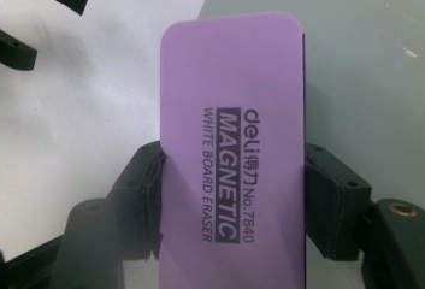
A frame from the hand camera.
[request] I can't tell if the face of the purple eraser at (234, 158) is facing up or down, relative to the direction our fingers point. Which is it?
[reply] Up
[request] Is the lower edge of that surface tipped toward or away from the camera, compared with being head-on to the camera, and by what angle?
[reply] 0 degrees
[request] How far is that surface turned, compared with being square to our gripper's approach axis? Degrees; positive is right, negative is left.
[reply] -15
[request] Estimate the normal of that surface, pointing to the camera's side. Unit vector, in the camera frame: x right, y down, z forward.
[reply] (-0.20, -0.05, -0.98)
